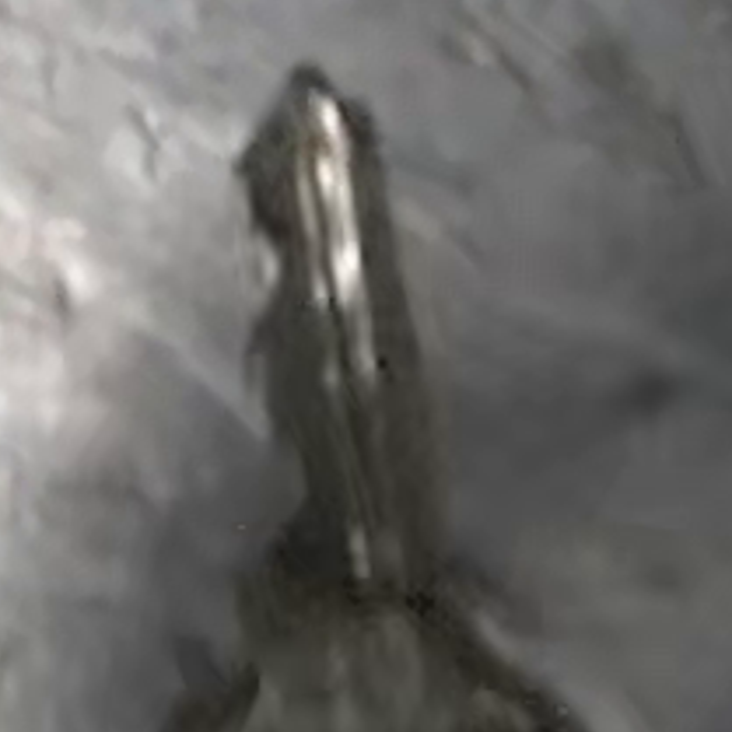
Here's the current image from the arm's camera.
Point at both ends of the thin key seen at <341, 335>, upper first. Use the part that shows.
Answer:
<303, 72> and <381, 609>
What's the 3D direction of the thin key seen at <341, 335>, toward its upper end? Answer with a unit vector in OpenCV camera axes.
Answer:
x=-0.14, y=-0.92, z=-0.36
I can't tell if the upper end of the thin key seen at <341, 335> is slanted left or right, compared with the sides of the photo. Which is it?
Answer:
Left
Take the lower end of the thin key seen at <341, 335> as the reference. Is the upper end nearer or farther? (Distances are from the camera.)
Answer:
Nearer
